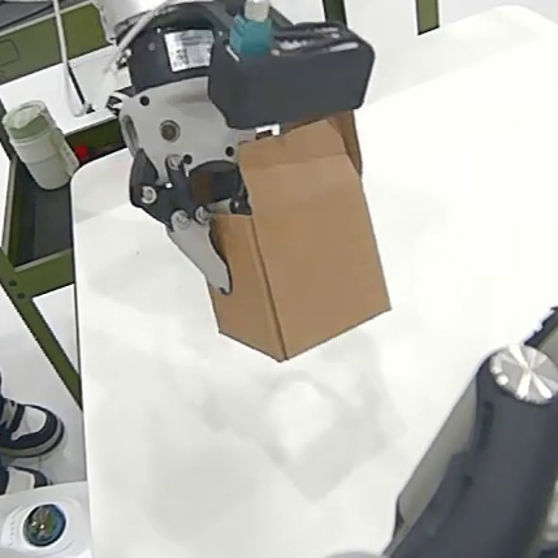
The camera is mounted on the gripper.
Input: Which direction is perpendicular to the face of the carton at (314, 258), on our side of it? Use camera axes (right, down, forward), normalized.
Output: (0.51, 0.14, -0.85)
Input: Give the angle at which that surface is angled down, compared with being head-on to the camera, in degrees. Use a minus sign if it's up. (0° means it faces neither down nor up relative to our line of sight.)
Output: 7
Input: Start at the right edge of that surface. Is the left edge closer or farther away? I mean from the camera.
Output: Closer
